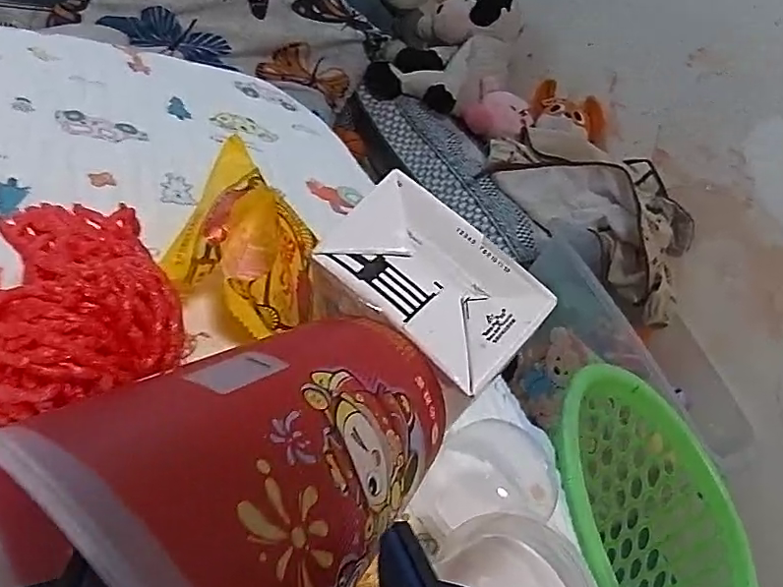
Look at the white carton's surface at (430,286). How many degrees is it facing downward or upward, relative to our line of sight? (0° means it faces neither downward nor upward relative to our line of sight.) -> up by 27 deg
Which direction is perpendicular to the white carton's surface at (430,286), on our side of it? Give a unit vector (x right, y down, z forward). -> (0.11, -0.44, -0.89)
